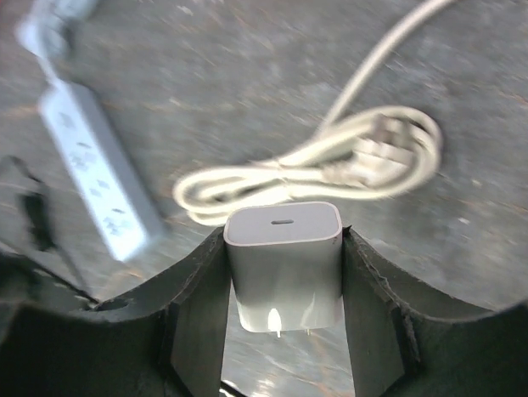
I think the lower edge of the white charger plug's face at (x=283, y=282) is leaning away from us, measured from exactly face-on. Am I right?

yes

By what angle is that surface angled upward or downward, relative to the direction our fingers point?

24° upward

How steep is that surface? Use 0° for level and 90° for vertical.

34°

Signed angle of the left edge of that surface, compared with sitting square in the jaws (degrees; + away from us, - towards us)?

-1

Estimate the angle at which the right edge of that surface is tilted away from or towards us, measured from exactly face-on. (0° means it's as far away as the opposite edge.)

0°

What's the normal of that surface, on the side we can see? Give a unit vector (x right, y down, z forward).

(-0.05, 0.46, -0.89)

